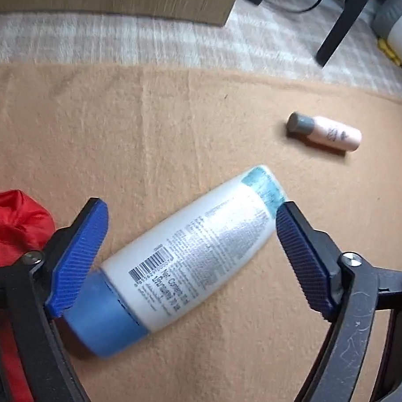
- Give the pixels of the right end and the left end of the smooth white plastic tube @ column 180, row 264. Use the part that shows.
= column 278, row 179 and column 73, row 335
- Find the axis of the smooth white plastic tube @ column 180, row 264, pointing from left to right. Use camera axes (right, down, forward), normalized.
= x=0.73, y=-0.54, z=0.42
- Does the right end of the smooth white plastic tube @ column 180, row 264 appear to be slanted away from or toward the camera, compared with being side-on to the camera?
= away from the camera
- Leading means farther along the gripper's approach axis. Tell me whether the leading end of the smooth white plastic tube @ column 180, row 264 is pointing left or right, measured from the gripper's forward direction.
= right
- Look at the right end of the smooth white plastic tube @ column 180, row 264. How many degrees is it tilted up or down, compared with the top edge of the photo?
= up by 37°
